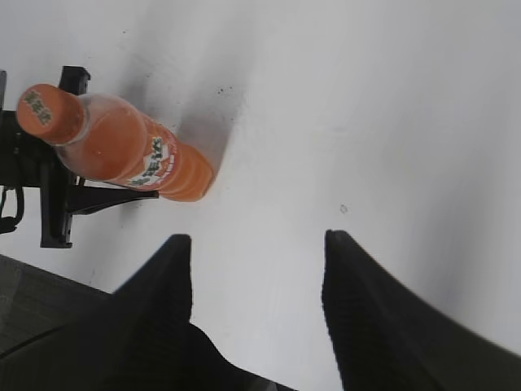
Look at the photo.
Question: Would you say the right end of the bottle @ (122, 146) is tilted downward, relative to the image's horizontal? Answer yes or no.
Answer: Yes.

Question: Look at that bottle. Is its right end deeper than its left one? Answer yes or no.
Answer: Yes.

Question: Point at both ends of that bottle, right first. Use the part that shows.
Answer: (210, 184) and (18, 100)

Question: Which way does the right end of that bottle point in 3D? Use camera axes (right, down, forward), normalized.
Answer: x=0.30, y=0.16, z=0.94

